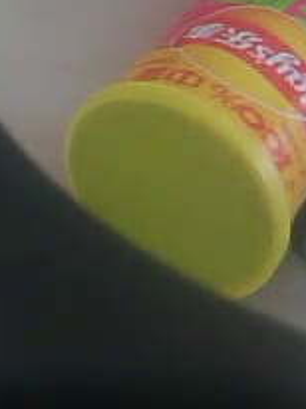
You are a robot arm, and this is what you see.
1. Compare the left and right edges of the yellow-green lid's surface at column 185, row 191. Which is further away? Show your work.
Normal (right, down, forward): [-0.44, 0.56, -0.70]
Result: left
